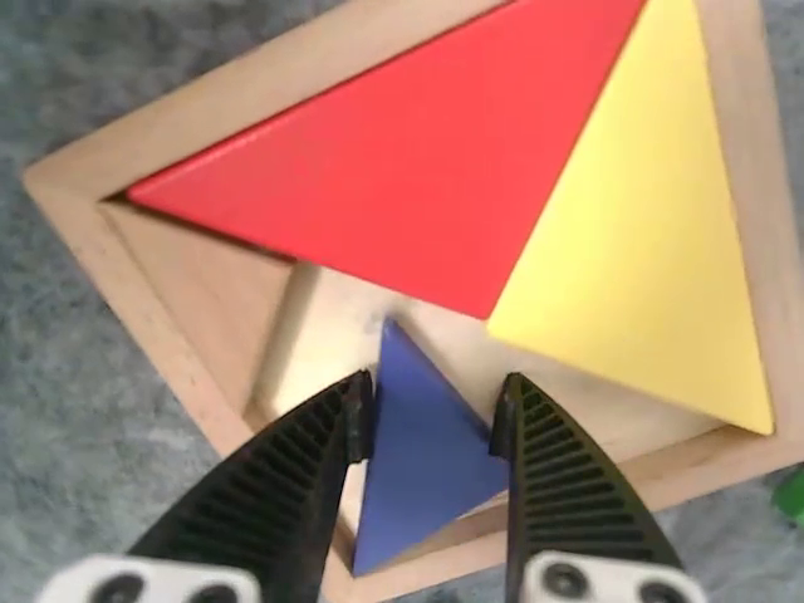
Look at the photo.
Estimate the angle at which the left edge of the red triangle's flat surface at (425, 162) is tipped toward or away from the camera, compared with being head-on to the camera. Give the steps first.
Normal (right, down, forward): (0.07, 0.37, -0.93)
Result: 6° toward

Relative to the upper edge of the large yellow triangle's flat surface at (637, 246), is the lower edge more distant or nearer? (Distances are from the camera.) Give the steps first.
Normal (right, down, forward): (0.08, 0.35, -0.93)
Result: more distant

